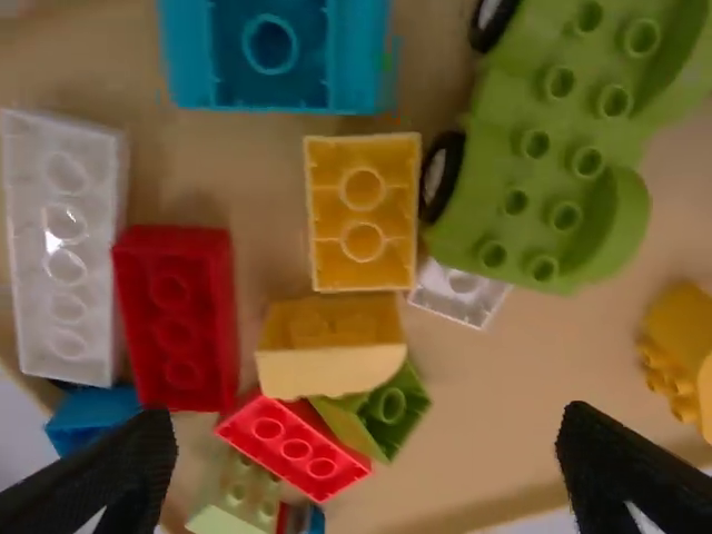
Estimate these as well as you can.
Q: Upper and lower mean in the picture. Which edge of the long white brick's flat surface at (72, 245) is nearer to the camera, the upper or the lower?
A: Upper.
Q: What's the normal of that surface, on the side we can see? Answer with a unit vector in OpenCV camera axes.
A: [0.02, 0.43, -0.90]
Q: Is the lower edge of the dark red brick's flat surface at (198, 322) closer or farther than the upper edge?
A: Farther.
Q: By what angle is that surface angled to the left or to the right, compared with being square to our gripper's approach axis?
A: Right by 4 degrees.
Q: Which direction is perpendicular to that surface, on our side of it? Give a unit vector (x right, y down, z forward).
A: [0.06, 0.37, -0.93]
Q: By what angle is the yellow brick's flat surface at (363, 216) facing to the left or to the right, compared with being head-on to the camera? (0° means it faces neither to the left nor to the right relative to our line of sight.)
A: Right by 4 degrees.
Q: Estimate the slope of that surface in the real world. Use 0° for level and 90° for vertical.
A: 3 degrees.
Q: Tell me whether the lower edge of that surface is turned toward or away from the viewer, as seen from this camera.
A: Away.
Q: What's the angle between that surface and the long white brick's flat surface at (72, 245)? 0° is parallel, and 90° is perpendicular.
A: 3 degrees.
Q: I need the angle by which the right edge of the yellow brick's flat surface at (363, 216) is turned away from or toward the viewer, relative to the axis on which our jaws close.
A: Away by 4 degrees.
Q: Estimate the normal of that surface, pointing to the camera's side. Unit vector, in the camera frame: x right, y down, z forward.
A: [0.04, 0.39, -0.92]
